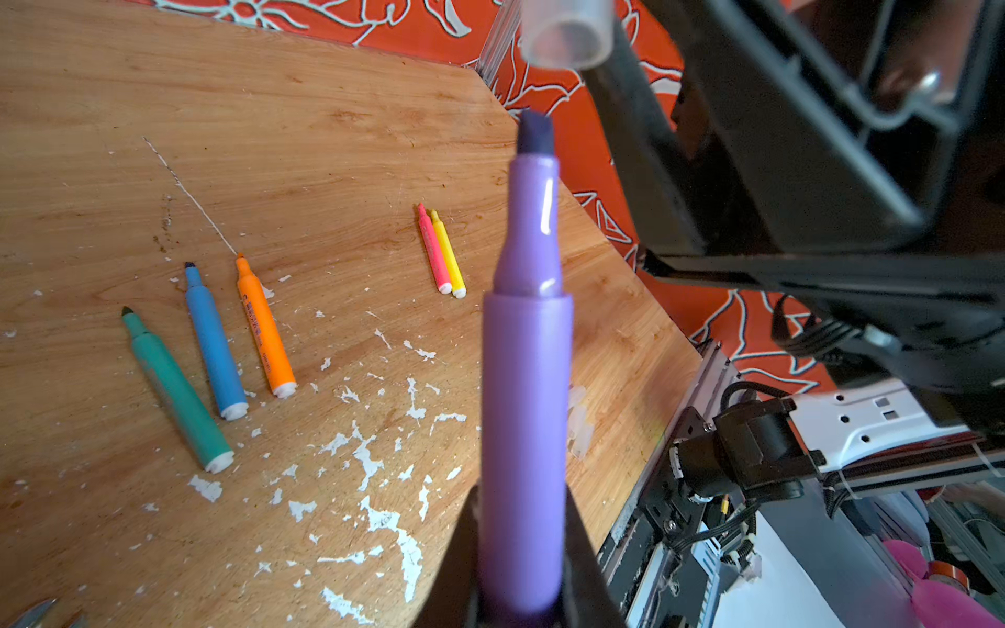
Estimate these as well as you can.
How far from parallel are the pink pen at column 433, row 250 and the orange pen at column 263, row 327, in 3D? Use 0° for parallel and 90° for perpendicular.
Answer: 12 deg
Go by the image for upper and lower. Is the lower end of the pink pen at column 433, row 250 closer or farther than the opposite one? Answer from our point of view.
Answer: closer
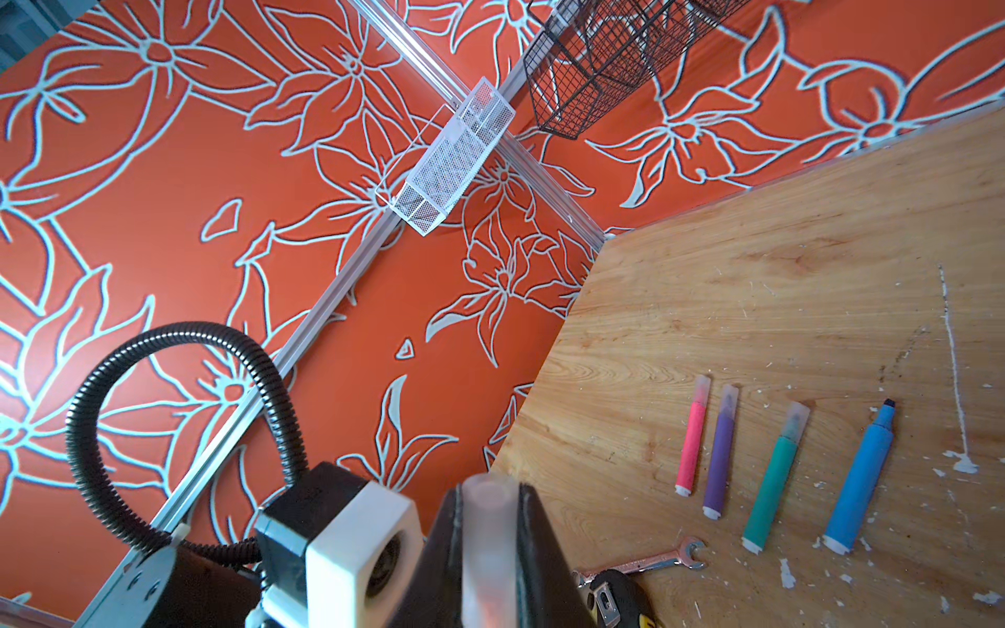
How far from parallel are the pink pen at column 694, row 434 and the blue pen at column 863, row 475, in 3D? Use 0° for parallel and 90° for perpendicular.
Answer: 17 deg
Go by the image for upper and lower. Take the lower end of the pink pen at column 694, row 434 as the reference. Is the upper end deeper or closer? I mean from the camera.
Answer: deeper
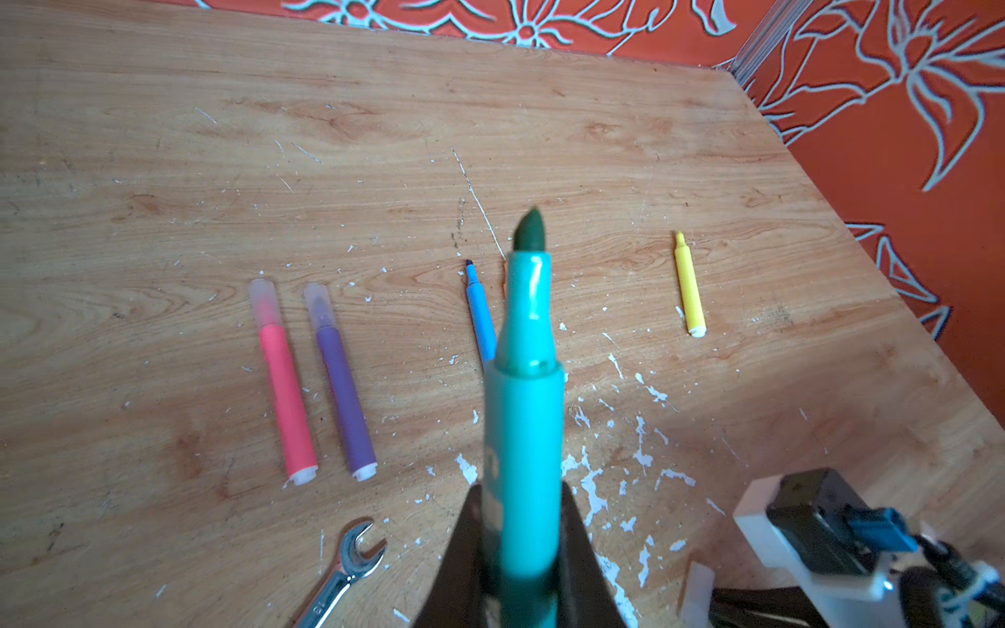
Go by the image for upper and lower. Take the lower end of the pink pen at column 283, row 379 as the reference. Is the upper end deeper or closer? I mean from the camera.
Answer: deeper
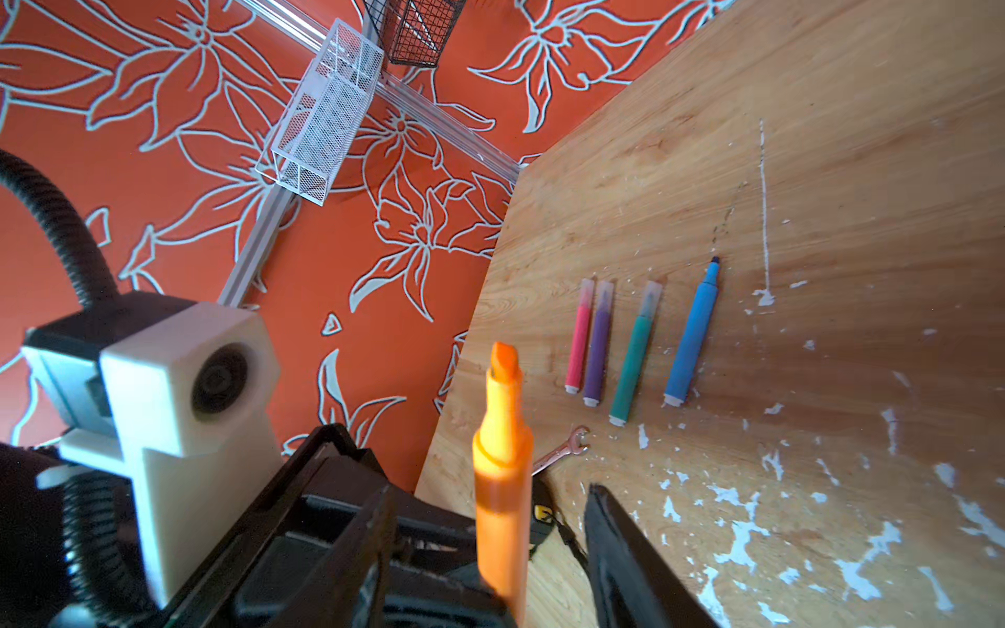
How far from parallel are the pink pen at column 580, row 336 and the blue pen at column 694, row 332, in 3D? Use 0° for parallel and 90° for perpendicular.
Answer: 17 deg
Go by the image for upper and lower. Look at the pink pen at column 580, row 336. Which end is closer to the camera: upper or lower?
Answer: the lower end
